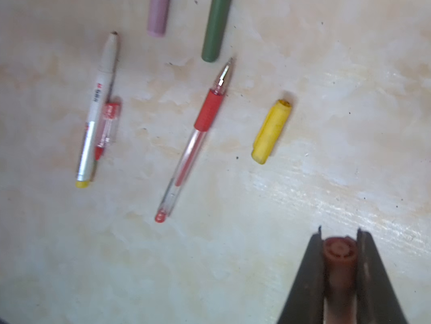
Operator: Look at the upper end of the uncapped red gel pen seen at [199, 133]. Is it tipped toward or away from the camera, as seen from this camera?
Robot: Toward.
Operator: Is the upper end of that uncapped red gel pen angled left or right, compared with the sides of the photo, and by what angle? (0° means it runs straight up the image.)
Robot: 24 degrees right.
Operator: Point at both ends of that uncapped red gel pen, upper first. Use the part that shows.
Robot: [232, 58] and [159, 222]
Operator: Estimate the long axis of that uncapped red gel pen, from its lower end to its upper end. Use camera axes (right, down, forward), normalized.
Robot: (0.33, -0.74, -0.59)
